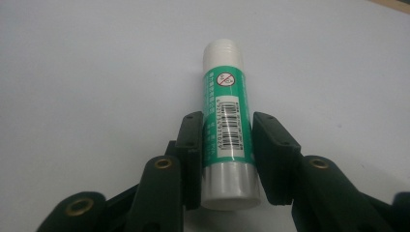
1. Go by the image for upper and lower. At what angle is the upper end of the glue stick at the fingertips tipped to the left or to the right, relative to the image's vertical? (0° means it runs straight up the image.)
to the left by 2 degrees
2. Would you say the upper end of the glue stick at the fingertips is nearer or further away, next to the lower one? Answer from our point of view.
further away
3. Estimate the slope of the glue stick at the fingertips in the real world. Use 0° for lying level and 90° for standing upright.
4 degrees
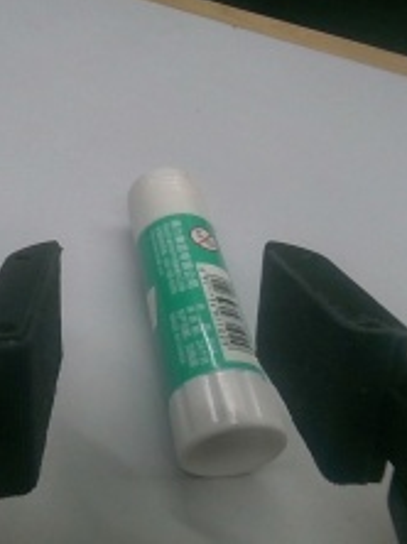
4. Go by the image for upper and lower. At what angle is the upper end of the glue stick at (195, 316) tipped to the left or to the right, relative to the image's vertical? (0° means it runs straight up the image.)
to the left by 16 degrees
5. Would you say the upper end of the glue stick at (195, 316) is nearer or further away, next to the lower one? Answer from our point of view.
further away
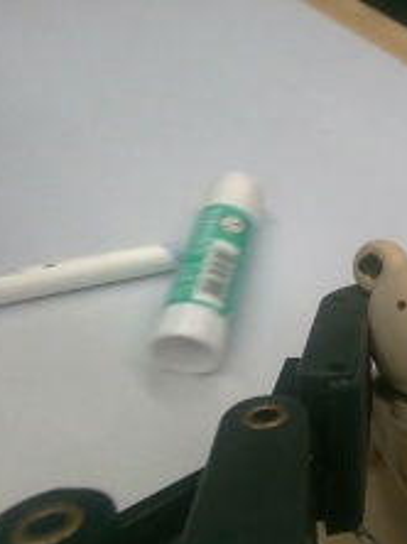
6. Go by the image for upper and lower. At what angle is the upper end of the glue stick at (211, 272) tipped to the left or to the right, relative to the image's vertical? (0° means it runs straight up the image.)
to the right by 17 degrees
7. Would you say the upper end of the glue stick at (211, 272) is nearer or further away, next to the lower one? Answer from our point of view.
further away
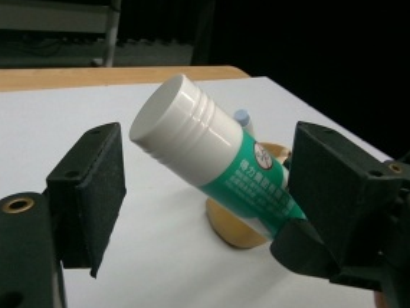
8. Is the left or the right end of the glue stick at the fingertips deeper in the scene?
the right end
